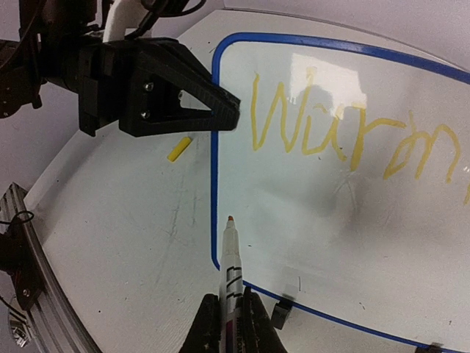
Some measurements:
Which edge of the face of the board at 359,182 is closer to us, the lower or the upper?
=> Upper.
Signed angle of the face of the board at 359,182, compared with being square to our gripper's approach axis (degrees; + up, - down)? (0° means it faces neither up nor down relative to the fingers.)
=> 0
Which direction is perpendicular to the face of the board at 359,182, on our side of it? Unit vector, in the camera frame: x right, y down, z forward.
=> [-0.51, 0.38, -0.77]
